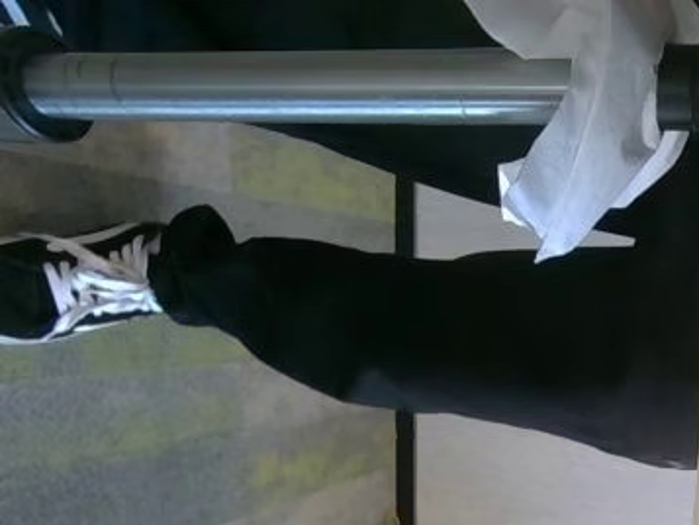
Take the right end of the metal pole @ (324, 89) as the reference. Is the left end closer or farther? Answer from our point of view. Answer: Farther.
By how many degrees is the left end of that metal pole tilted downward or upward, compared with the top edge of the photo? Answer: Up by 1 deg.
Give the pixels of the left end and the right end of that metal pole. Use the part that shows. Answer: (23, 85) and (569, 91)
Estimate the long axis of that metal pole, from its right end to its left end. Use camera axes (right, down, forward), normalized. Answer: x=-0.82, y=-0.03, z=0.57
